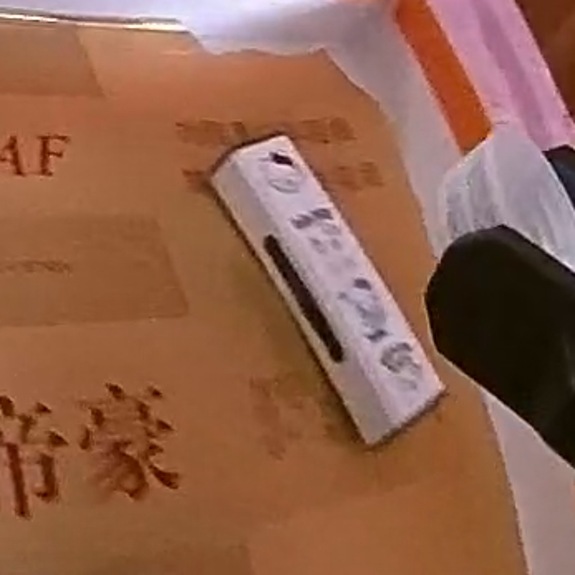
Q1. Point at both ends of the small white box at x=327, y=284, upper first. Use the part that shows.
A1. x=239, y=145 and x=406, y=426

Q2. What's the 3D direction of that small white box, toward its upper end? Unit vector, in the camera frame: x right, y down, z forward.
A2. x=-0.55, y=-0.82, z=0.15

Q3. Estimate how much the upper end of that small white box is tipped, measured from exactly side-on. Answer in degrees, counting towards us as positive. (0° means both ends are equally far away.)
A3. -8

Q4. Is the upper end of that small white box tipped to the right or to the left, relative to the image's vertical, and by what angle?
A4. To the left by 31 degrees.

